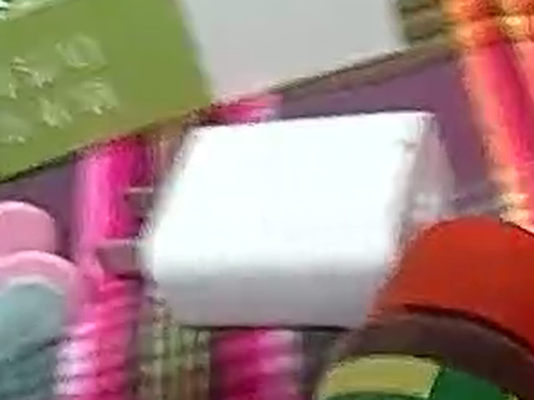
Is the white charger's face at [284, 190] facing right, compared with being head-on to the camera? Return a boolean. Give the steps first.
Normal (right, down, forward): (-0.31, -0.67, -0.68)
Result: false

